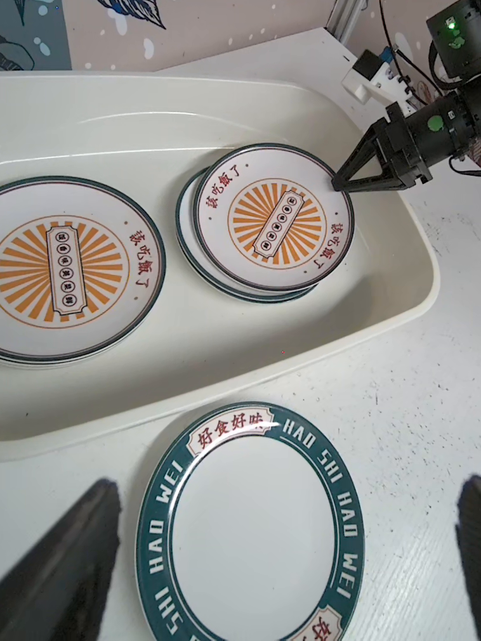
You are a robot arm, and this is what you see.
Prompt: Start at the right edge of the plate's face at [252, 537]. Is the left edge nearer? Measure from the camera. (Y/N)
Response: Y

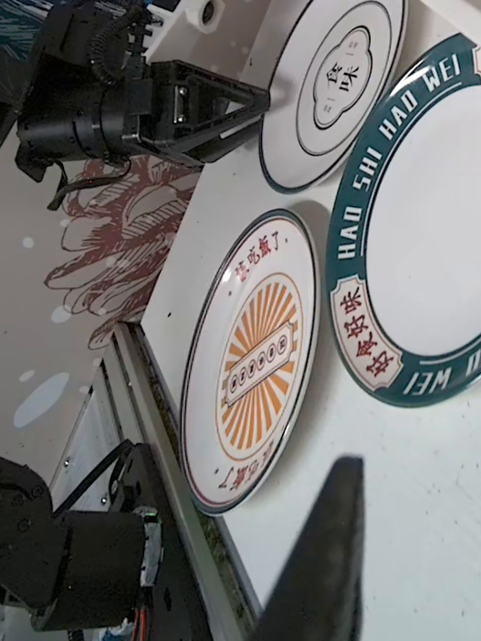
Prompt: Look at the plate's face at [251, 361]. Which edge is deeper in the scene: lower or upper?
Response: the upper edge

